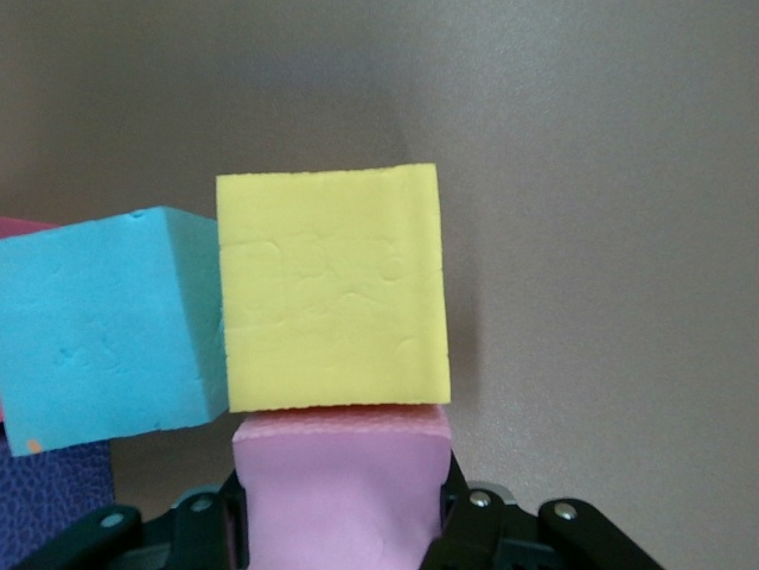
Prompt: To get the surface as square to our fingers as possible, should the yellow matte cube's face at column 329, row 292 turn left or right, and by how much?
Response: Turn it right by 3 degrees.

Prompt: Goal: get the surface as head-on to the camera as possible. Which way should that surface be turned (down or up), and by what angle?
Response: Turn it up by 1 degree.

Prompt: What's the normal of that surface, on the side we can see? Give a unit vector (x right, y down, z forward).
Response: (-0.04, -0.01, -1.00)

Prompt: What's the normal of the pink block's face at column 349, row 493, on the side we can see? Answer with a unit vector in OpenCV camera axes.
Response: (0.00, 0.03, -1.00)

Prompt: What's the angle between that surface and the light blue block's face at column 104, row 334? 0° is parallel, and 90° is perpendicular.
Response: 3 degrees.

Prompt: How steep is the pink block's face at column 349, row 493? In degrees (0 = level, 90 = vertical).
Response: 3 degrees.

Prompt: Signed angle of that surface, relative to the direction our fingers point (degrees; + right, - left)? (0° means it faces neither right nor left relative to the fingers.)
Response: 0

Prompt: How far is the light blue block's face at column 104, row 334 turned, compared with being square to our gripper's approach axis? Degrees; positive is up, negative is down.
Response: 5

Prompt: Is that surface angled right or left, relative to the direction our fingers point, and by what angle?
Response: Left by 3 degrees.

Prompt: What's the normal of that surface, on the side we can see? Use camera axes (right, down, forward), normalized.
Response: (-0.04, 0.03, -1.00)

